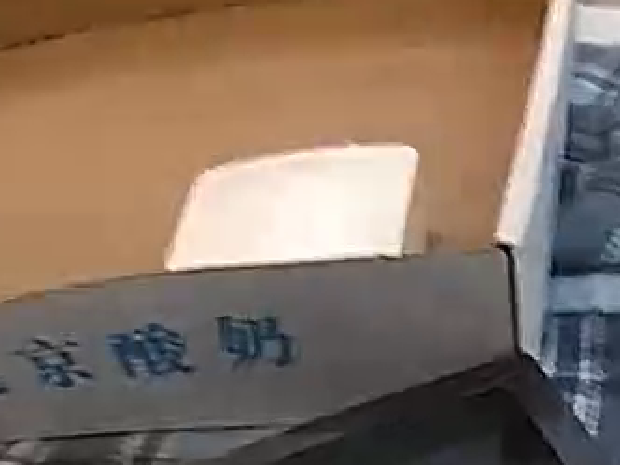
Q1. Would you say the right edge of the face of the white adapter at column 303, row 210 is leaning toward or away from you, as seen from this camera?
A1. Toward

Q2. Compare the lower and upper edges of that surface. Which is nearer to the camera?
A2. Lower

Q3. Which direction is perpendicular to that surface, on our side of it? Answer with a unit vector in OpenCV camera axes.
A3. [-0.21, -0.79, -0.57]

